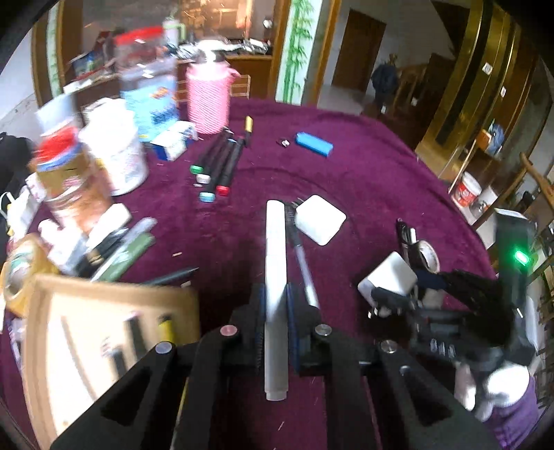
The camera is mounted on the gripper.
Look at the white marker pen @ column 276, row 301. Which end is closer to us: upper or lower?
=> The lower end.
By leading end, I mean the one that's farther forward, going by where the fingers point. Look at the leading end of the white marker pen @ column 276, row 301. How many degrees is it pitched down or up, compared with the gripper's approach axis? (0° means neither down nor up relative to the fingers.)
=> Up by 46 degrees.
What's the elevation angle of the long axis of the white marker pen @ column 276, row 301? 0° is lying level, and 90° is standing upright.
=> 8 degrees.
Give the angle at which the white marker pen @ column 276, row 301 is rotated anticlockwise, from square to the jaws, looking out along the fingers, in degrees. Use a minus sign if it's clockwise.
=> 0
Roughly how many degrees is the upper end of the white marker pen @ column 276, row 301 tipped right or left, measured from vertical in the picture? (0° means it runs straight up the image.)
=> 0 degrees.
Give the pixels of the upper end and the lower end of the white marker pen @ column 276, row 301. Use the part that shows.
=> column 276, row 200 and column 276, row 401
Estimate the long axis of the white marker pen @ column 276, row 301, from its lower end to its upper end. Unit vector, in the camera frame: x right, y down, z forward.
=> [0.00, -0.86, 0.51]
